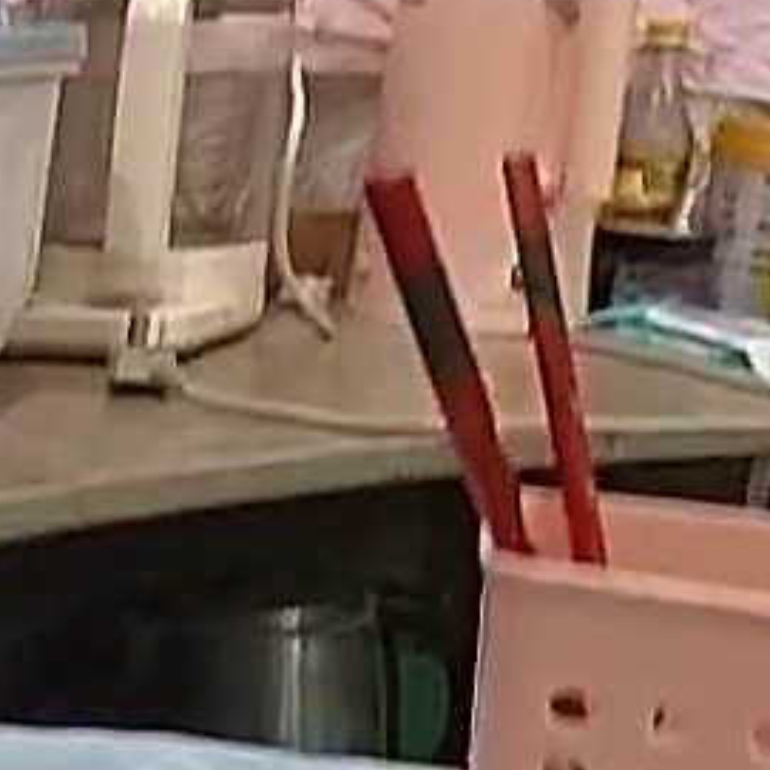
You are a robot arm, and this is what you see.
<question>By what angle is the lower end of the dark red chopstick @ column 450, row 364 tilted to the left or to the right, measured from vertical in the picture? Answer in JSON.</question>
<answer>{"direction": "right", "degrees": 19}</answer>
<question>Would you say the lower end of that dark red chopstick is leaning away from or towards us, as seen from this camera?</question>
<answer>away</answer>
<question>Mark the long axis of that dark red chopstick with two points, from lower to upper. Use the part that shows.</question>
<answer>column 517, row 558 and column 384, row 173</answer>
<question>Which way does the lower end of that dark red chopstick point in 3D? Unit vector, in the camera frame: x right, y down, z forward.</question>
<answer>x=0.32, y=0.86, z=0.40</answer>
